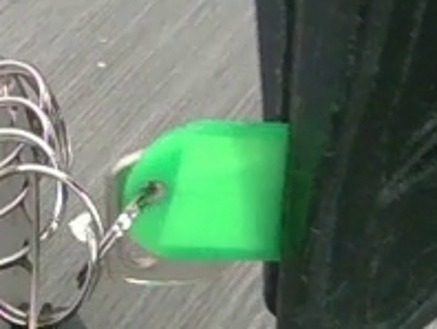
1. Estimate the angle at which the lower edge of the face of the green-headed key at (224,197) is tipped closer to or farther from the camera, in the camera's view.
31 degrees farther from the camera
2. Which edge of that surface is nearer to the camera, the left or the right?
The left edge
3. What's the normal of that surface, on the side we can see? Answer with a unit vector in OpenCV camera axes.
x=0.34, y=0.45, z=-0.82
